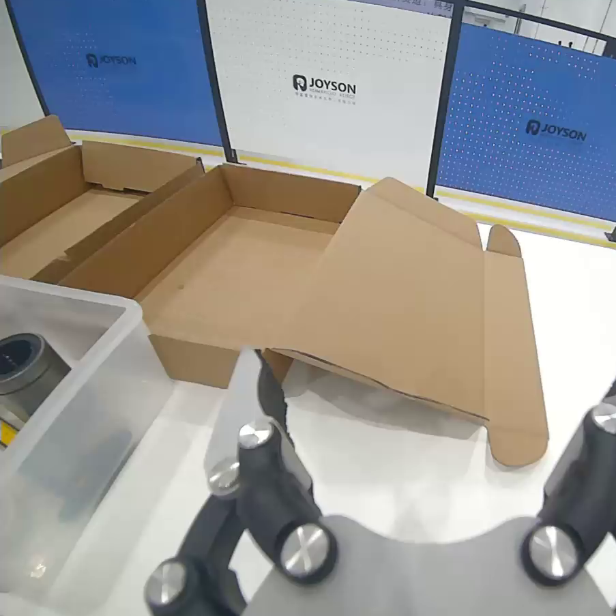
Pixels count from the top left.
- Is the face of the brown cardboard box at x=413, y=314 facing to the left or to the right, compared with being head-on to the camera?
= to the right
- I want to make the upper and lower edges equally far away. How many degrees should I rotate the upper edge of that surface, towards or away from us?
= turn it 44 degrees towards us
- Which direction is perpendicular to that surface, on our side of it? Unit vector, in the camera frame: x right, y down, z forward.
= (0.15, -0.65, -0.74)
